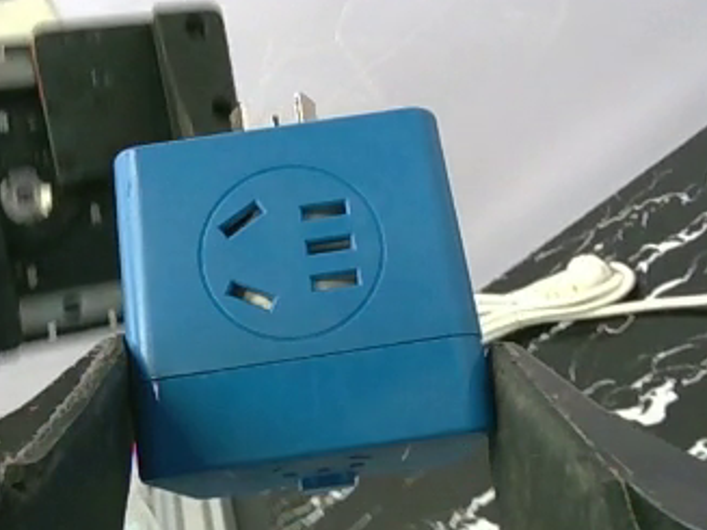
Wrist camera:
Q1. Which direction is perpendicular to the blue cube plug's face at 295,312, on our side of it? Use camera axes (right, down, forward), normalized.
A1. x=0.03, y=-0.28, z=-0.96

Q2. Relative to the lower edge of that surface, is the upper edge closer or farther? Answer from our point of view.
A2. farther

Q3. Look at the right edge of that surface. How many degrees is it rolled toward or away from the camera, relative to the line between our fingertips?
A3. 0°

